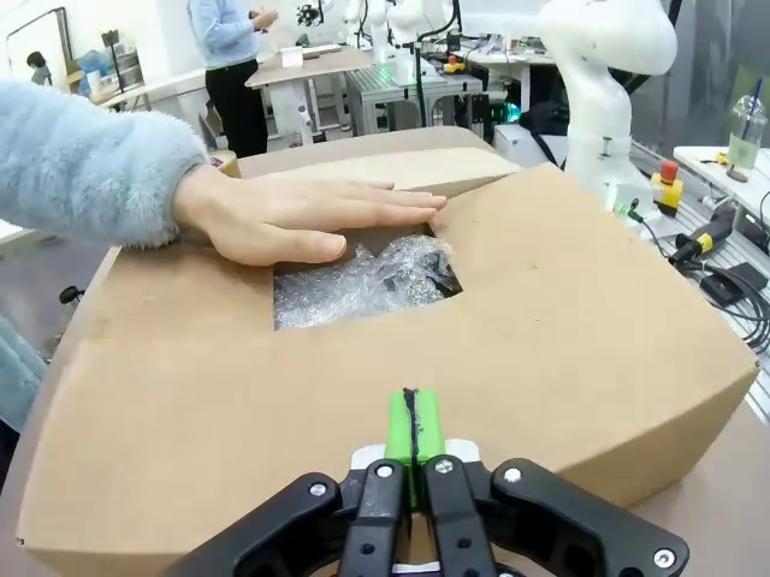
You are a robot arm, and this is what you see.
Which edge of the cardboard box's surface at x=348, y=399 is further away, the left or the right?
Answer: Left
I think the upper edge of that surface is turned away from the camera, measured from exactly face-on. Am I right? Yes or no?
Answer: Yes
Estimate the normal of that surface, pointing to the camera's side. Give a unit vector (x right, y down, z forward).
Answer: x=-0.08, y=-0.81, z=-0.57
